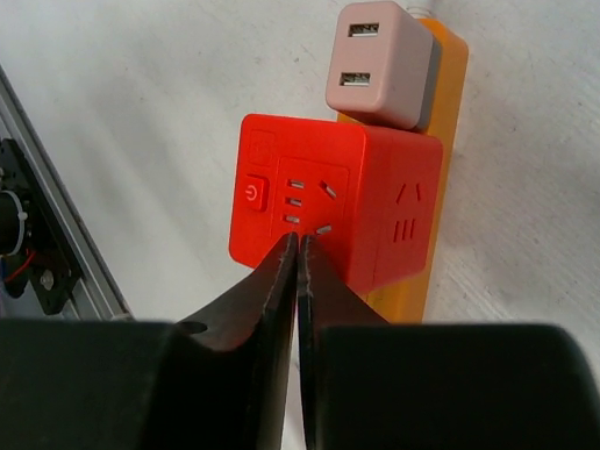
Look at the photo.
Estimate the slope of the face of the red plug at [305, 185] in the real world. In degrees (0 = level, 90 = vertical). 1 degree.
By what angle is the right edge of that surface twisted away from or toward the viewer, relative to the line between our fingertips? Toward the viewer by 34 degrees.
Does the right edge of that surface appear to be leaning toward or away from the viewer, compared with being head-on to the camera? Toward the viewer.
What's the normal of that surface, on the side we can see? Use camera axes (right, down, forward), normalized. x=-0.59, y=0.07, z=-0.80
